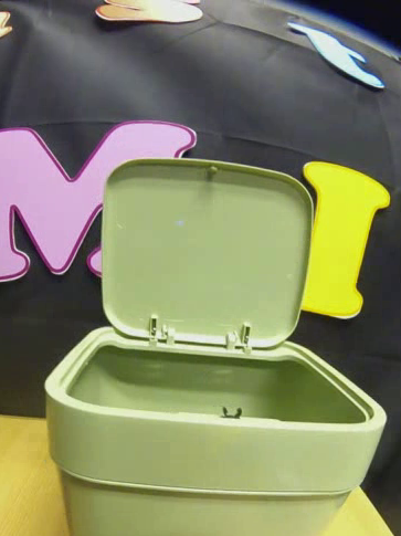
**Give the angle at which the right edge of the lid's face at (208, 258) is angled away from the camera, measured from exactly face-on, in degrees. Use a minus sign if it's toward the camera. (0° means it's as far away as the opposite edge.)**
6

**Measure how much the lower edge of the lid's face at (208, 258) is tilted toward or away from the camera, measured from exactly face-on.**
away by 2°

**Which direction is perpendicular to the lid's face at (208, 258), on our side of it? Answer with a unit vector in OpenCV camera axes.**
(0.08, 0.07, -0.99)

